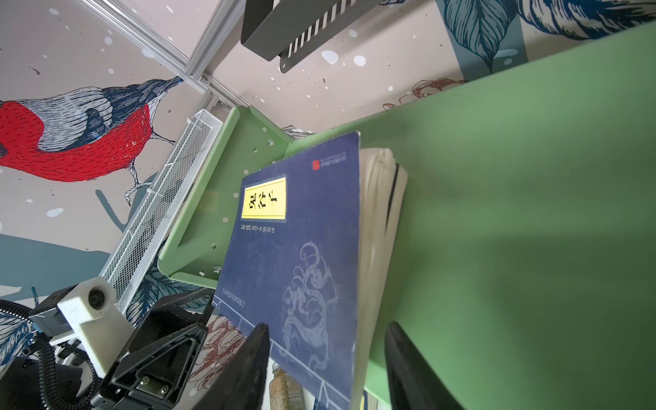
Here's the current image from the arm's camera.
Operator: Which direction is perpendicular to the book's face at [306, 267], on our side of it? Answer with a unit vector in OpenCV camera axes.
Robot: x=-0.74, y=-0.20, z=-0.64
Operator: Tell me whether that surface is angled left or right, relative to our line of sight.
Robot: Left
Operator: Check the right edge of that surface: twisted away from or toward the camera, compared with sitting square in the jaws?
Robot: Toward
